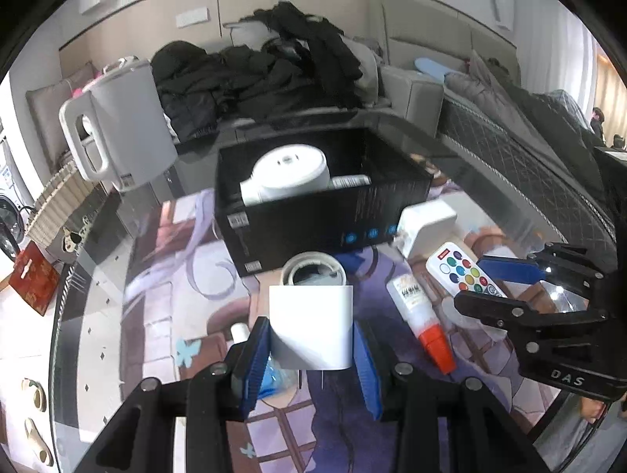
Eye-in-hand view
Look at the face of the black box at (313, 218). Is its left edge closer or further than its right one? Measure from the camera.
Closer
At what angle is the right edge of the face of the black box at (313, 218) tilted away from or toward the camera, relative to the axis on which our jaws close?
Away by 16 degrees
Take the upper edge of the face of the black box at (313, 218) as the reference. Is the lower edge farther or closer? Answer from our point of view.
Farther
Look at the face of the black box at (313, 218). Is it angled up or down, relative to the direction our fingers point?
Down
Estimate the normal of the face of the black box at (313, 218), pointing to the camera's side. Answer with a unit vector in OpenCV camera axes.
[0.29, 0.68, -0.67]
